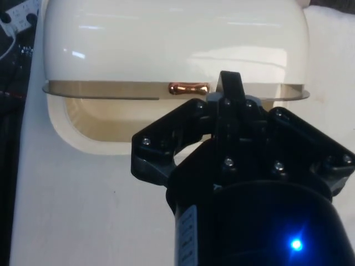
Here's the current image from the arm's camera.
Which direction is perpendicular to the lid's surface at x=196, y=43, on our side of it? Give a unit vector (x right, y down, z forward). x=0.15, y=-0.03, z=-0.99
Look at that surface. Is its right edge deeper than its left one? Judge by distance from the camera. yes
